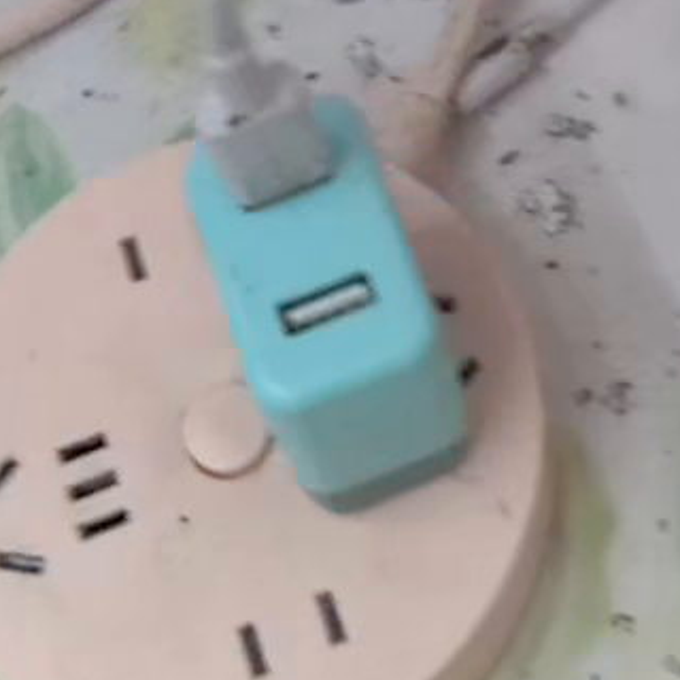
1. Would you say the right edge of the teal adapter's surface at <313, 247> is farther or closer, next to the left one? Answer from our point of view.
closer
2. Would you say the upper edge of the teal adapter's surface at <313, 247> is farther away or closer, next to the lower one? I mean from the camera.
farther away
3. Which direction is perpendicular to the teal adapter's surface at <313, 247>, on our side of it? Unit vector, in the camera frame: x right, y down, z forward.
x=-0.17, y=-0.33, z=-0.93
